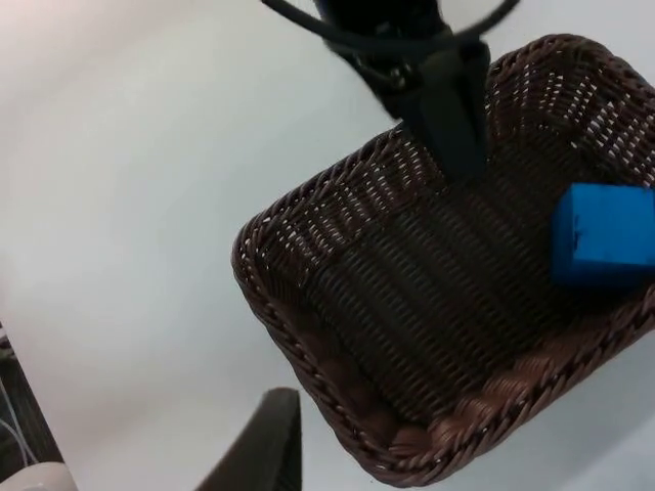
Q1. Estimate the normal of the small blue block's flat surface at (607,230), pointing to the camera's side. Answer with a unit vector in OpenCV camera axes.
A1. (-0.06, -0.38, -0.92)

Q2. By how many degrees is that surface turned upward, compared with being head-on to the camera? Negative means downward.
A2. 25

